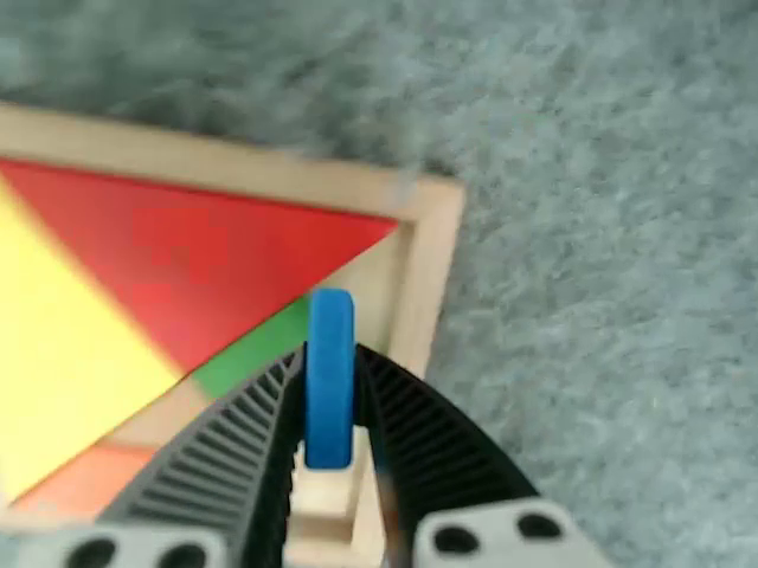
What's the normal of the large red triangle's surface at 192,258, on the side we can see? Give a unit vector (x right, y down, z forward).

x=-0.02, y=0.34, z=-0.94

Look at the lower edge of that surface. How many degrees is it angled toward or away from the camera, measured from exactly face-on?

away by 18°

